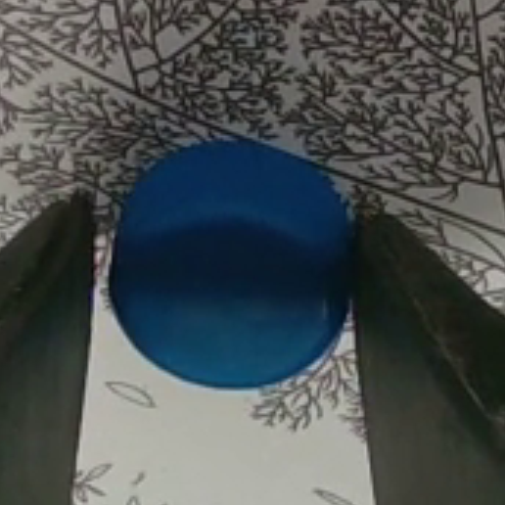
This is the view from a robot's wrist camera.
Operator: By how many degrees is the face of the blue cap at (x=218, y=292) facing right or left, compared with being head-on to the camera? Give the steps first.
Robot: Normal (right, down, forward): x=0.02, y=0.50, z=-0.86
Result: 0 degrees.
